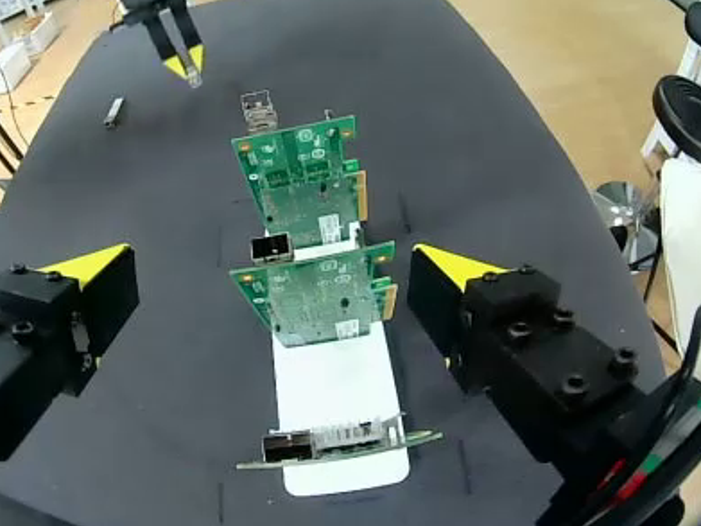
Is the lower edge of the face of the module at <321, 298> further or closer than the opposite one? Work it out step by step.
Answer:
Normal (right, down, forward): [0.19, 0.88, -0.44]
Result: Further
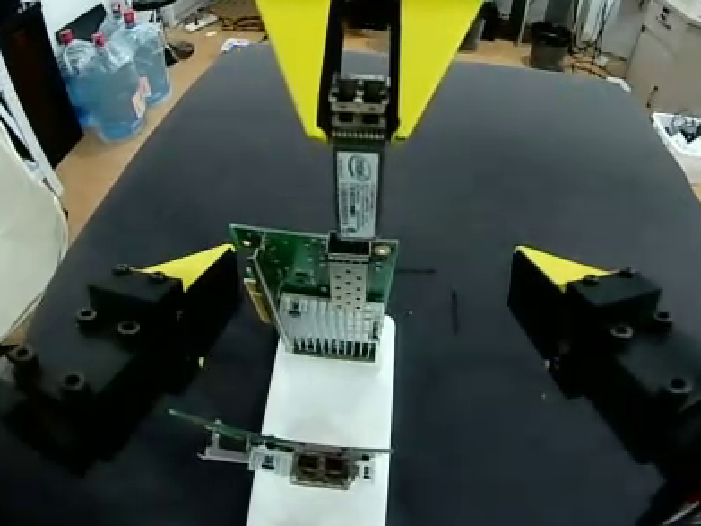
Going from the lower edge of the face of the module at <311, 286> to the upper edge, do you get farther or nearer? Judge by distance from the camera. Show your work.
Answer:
Normal (right, down, forward): [-0.12, 0.80, -0.59]
Result: Nearer
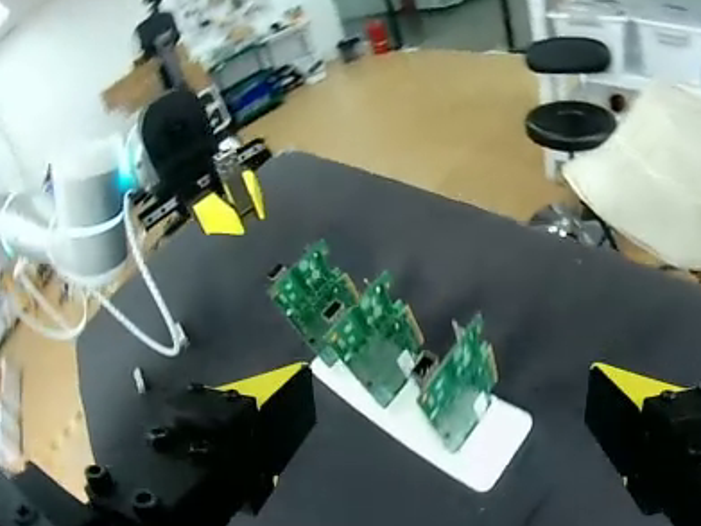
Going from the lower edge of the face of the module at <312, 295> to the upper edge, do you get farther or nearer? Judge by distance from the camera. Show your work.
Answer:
Normal (right, down, forward): [0.65, 0.32, -0.70]
Result: Nearer
